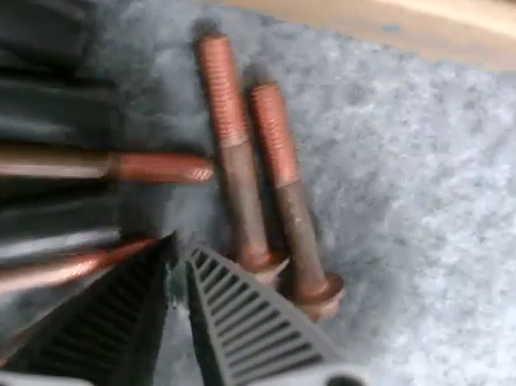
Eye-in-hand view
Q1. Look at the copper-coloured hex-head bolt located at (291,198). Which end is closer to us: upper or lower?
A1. Upper

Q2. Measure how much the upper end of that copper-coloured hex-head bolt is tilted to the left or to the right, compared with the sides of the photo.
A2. 14° left

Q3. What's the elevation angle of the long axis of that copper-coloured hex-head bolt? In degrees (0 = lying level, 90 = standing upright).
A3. 5°

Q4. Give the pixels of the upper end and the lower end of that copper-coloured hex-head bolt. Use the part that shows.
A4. (263,83) and (321,318)

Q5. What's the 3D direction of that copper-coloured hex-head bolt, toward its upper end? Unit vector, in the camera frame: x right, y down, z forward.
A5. x=-0.24, y=-0.92, z=-0.30

